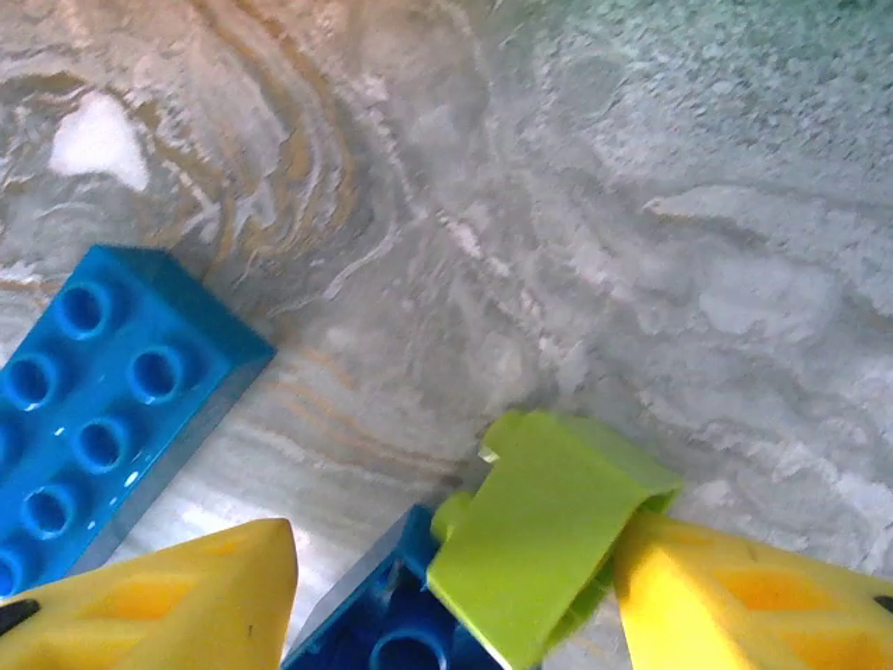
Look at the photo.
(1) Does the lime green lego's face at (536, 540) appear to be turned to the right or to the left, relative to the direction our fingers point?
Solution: left
